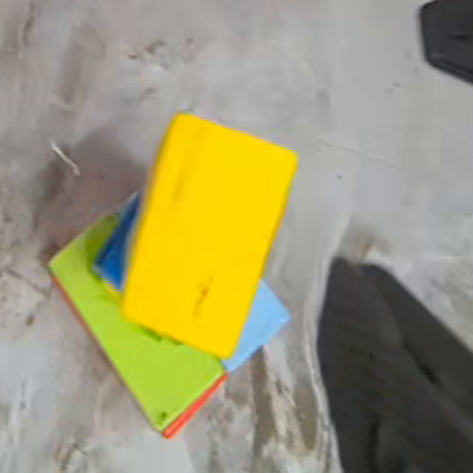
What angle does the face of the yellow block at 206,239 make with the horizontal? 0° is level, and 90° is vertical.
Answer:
29 degrees
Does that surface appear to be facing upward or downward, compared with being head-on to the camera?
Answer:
Down
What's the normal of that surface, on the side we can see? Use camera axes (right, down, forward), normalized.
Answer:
x=0.00, y=0.35, z=-0.94
